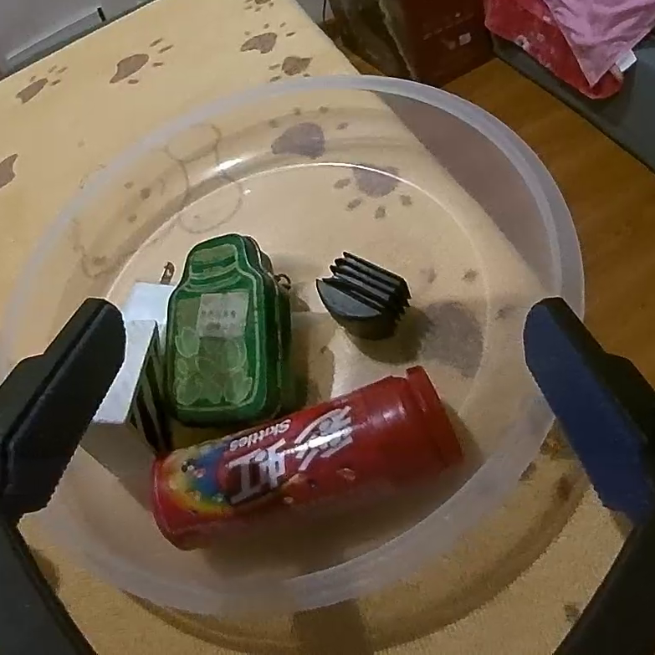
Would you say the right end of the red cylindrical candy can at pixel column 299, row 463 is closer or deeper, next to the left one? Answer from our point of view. closer
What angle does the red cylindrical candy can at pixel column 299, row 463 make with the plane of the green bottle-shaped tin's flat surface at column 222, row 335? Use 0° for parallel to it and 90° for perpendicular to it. 13°
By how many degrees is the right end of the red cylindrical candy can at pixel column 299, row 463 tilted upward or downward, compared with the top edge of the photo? 17° upward
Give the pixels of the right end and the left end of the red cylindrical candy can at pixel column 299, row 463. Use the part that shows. column 445, row 410 and column 148, row 500
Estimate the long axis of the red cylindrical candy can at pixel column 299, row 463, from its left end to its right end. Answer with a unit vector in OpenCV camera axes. [0.93, -0.36, -0.07]
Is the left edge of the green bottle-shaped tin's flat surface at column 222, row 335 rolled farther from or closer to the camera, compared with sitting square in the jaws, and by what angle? 25° farther from the camera
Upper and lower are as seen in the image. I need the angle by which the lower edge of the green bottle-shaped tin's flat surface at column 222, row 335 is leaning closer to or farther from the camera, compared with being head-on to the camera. 18° closer to the camera
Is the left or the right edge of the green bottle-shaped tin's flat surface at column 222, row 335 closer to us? the right edge
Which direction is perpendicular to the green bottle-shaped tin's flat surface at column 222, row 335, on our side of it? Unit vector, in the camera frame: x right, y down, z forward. [-0.41, -0.25, -0.88]
